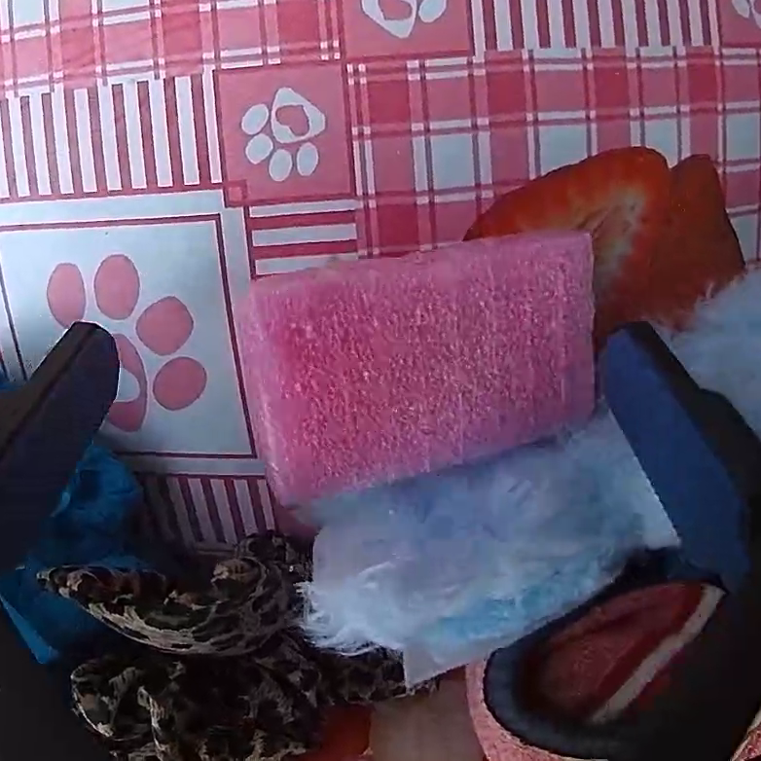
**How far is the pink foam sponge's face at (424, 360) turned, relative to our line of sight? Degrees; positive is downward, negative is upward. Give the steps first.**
Normal (right, down, forward): [0.06, 0.35, -0.93]
Result: 19

